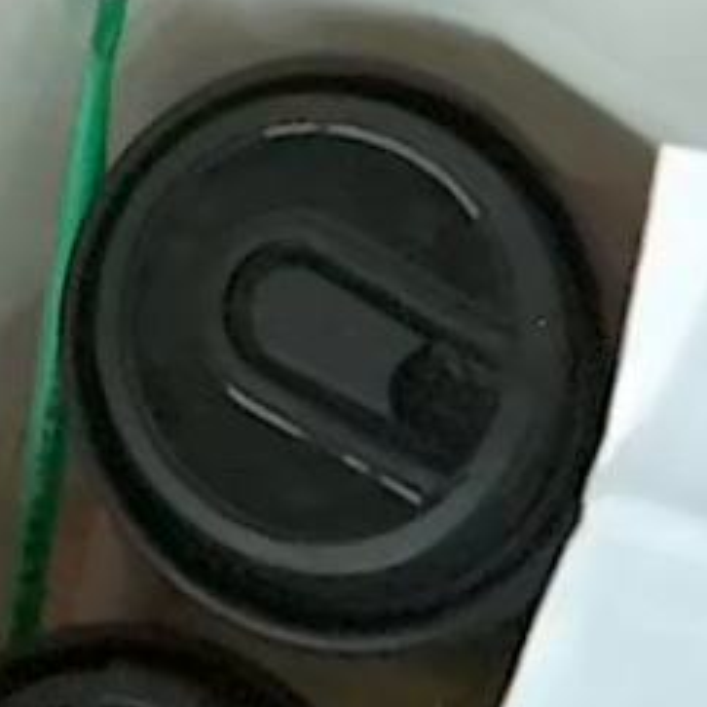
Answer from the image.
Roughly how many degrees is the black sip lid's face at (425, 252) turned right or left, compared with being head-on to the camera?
left by 5 degrees

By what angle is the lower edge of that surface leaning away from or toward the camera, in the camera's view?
toward the camera by 12 degrees

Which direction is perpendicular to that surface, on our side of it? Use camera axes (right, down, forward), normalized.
x=-0.12, y=-0.16, z=-0.98

